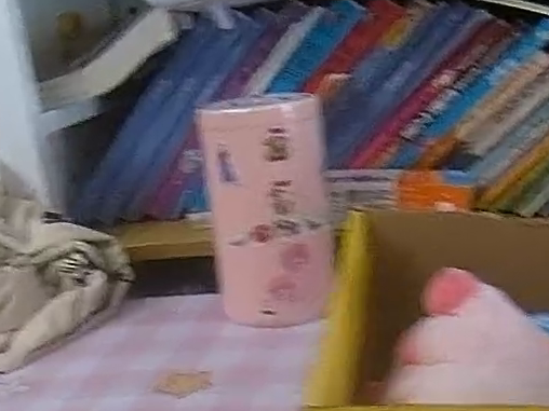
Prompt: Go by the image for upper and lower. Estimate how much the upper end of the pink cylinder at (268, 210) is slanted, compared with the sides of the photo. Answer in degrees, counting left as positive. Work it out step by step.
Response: Ends: upper (255, 96); lower (281, 326)
Result: 6

